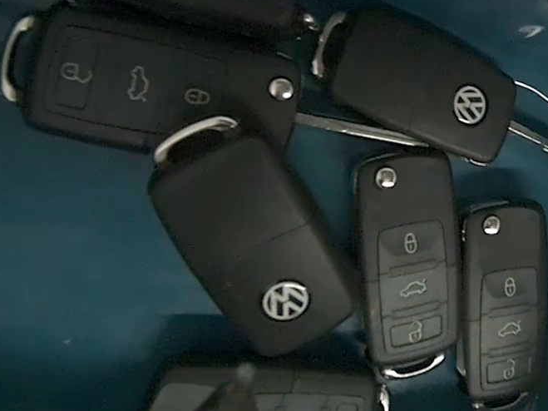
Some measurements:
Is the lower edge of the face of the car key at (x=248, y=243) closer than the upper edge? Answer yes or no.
No.
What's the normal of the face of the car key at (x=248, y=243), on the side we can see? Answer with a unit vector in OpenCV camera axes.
[-0.01, 0.42, -0.91]
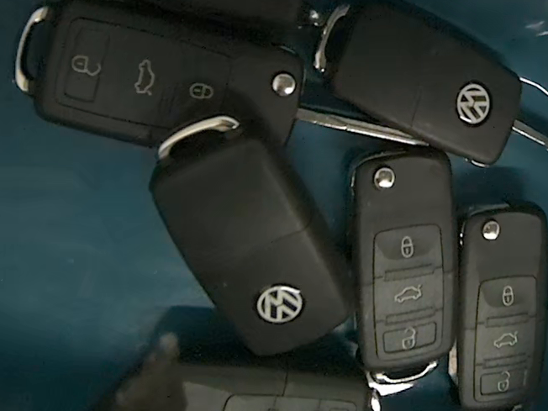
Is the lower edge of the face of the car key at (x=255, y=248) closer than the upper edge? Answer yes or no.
No.
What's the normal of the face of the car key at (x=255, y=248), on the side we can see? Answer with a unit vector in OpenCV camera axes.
[-0.01, 0.52, -0.85]
